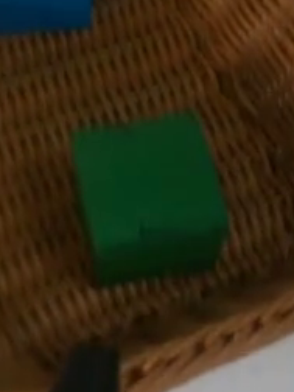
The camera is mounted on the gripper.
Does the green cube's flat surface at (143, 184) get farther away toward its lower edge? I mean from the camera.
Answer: no
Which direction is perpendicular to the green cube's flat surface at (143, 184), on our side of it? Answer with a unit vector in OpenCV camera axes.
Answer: (0.05, -0.39, -0.92)
